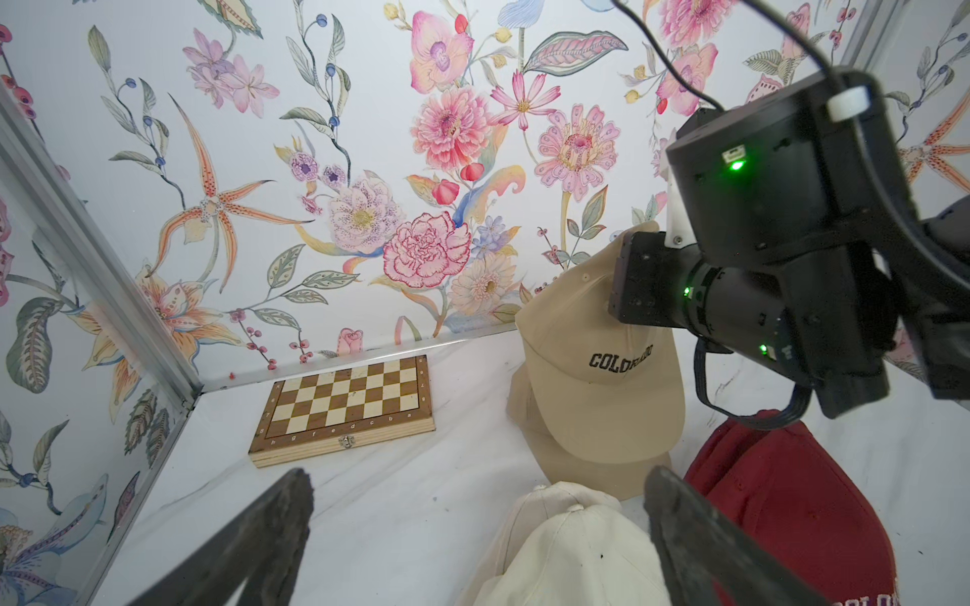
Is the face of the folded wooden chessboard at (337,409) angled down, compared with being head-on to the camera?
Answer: No
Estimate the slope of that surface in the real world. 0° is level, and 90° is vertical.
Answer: 1°
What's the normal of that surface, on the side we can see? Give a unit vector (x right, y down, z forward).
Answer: [-0.03, -0.80, -0.60]
